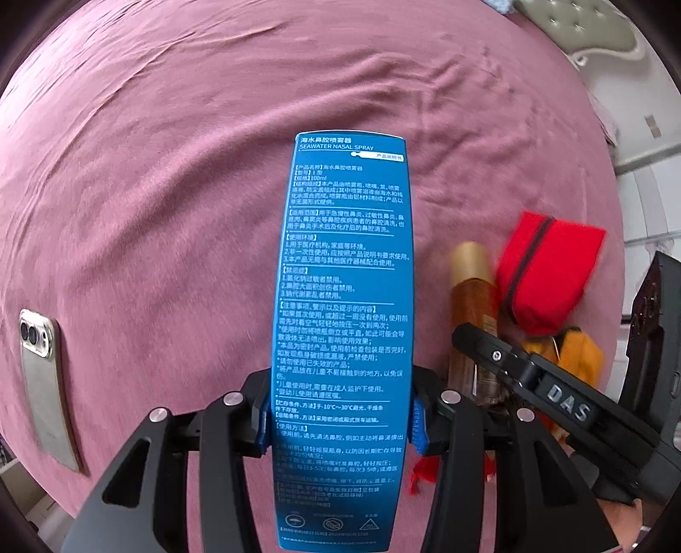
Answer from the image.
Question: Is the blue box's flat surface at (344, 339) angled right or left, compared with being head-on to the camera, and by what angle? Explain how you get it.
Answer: Normal (right, down, forward): (0.01, -0.20, -0.98)
Result: 1 degree right.

